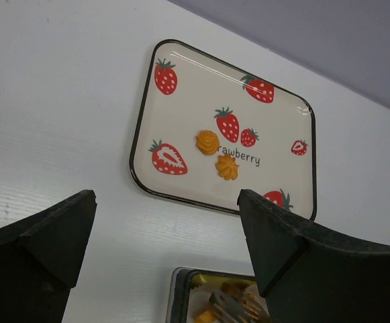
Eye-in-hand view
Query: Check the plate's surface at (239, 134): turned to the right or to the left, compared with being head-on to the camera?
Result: right
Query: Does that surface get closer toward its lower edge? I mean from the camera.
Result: yes
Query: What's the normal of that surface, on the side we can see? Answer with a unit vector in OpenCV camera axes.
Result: x=0.45, y=-0.24, z=-0.86
